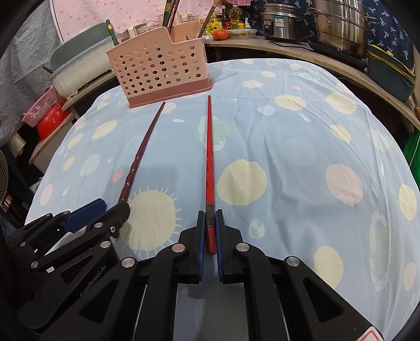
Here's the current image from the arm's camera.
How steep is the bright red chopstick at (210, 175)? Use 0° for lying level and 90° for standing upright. 2 deg
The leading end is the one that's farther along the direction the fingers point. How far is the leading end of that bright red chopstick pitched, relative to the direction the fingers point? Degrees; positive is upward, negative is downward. 36
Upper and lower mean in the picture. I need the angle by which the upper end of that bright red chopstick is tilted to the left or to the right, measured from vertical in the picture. 1 deg left
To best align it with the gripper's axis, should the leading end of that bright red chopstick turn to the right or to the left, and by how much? turn it 1 deg right
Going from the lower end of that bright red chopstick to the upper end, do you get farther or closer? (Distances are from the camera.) farther
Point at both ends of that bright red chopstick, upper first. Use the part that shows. (209, 95) and (211, 255)
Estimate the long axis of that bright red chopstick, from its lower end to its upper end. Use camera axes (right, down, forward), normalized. x=-0.01, y=-0.75, z=0.66
